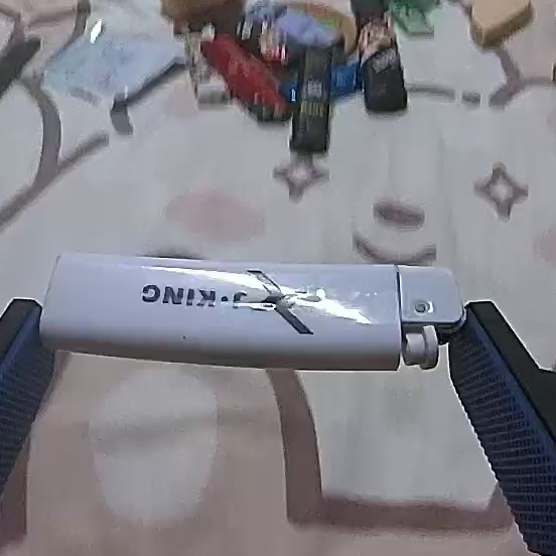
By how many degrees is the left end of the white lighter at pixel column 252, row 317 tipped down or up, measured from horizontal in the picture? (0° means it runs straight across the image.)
2° up
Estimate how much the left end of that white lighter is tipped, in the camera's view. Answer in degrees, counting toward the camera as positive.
-5
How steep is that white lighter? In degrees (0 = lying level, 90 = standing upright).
2°
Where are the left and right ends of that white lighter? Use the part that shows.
column 40, row 302 and column 464, row 318
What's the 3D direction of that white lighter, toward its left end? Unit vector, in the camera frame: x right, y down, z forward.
(-1.00, -0.03, 0.05)
